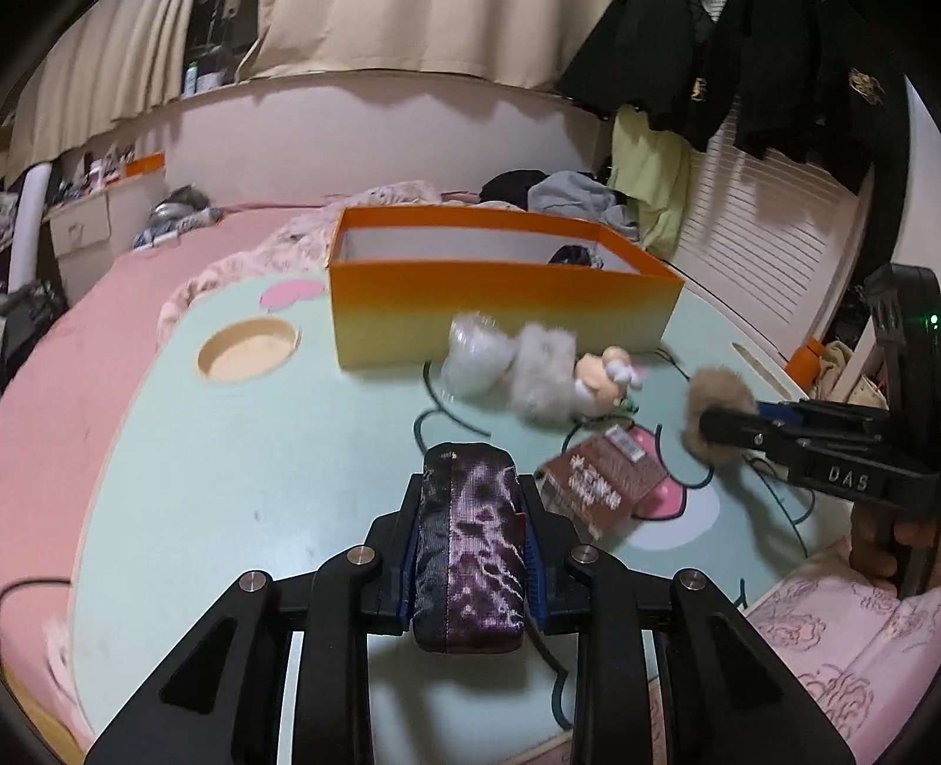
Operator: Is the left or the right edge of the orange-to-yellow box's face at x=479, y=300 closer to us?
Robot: Left
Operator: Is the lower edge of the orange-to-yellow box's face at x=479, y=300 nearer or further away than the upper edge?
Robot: Further away
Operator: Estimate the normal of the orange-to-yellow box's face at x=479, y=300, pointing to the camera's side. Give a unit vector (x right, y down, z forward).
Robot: (0.25, 0.68, -0.69)
